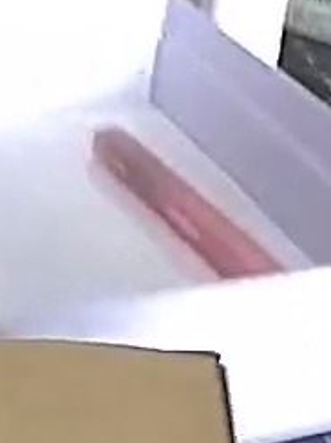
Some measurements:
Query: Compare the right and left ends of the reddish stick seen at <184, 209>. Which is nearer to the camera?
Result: right
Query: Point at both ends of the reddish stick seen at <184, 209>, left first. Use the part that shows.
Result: <96, 134> and <270, 286>
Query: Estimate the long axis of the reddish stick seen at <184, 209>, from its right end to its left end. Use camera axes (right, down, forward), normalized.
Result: [-0.54, -0.49, 0.68]
